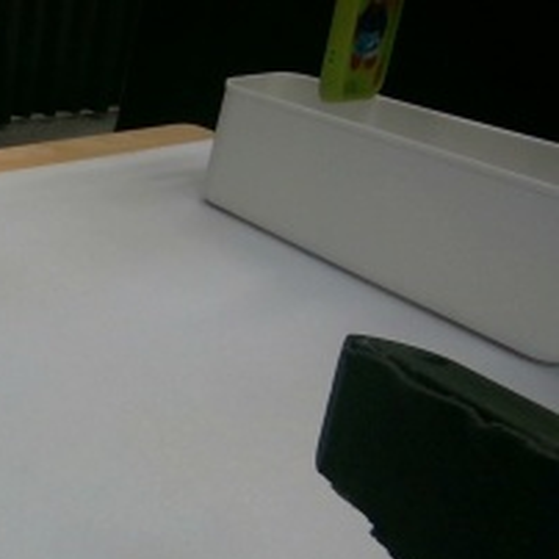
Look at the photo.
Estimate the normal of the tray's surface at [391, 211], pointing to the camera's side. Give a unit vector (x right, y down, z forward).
[-0.53, 0.27, -0.81]
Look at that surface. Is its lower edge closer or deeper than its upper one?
deeper
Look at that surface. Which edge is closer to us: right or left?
right
